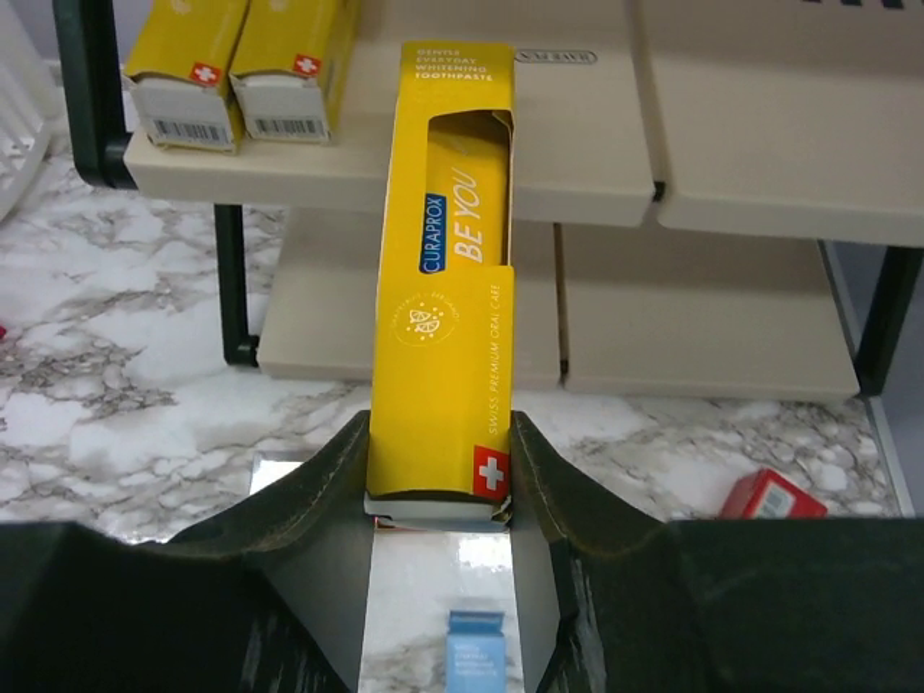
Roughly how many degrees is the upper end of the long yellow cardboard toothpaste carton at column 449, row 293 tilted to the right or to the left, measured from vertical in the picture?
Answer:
Right by 3°.
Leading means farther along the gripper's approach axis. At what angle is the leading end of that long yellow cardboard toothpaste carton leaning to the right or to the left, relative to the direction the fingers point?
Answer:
Right by 3°.
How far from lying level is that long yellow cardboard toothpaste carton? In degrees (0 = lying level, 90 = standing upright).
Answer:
2°.
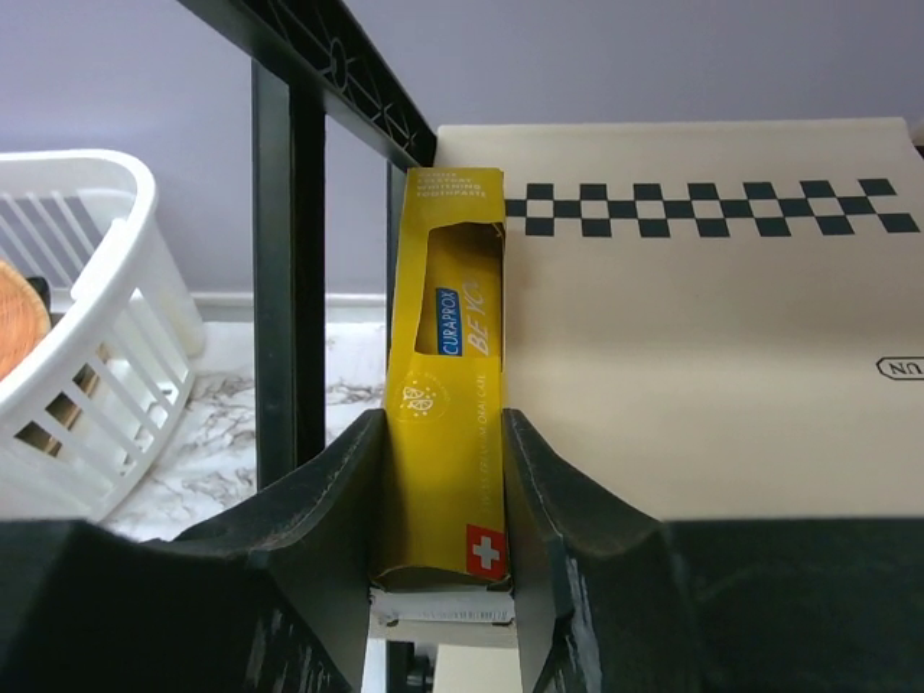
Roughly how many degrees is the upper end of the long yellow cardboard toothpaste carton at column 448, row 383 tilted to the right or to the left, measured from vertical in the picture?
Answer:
Right by 2°.
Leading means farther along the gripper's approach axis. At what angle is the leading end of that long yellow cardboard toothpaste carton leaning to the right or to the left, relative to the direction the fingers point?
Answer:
Right by 1°.
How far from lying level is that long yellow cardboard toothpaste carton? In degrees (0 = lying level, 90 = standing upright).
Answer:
1°.
